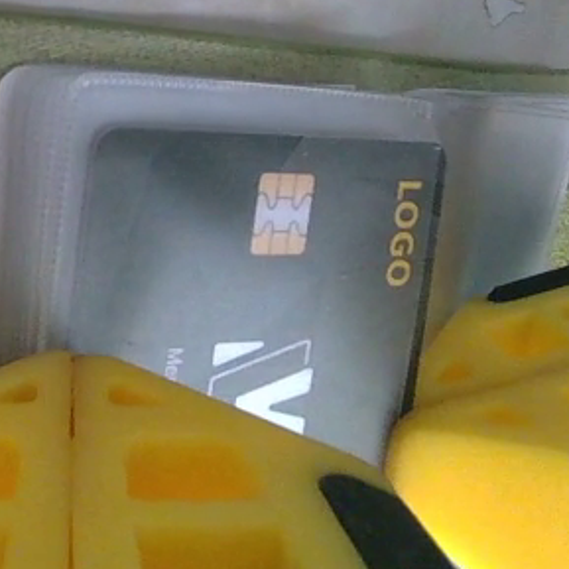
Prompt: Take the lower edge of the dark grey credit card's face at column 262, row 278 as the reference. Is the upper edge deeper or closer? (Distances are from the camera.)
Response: Closer

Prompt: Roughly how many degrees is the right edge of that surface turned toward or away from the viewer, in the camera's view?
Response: Away by 42 degrees

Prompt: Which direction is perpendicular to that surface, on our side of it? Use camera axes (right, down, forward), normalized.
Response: (0.66, 0.32, -0.68)

